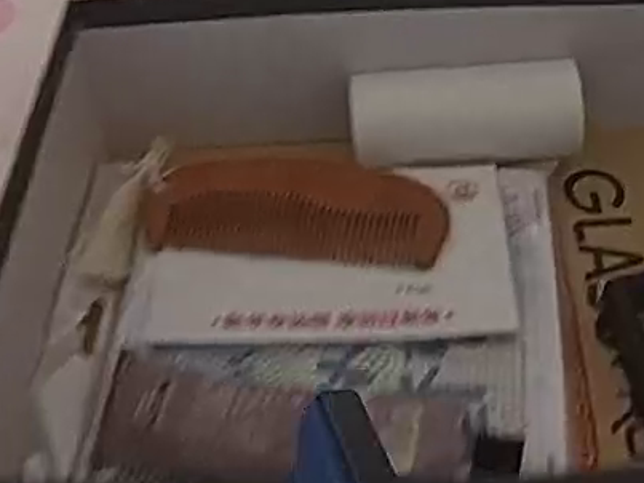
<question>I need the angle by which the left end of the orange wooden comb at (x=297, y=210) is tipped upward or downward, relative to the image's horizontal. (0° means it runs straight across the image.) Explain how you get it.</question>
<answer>Ends: left (x=144, y=197); right (x=450, y=222)
Result: 5 degrees upward</answer>
